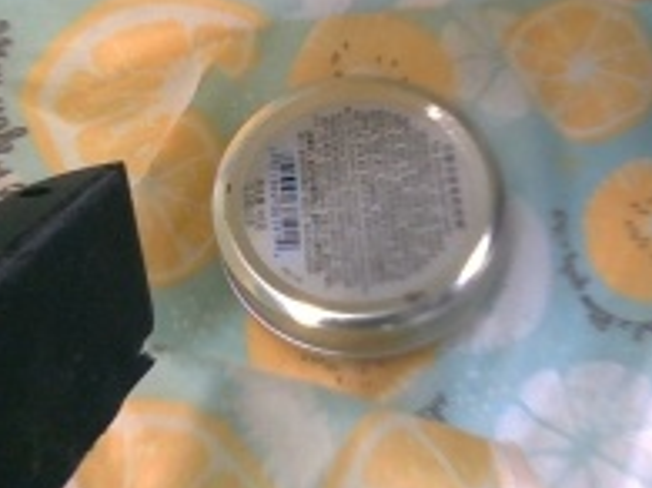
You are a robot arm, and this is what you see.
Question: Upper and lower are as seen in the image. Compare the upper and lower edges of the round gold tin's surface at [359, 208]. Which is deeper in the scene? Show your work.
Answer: Normal (right, down, forward): [-0.09, -0.43, -0.90]
Result: upper

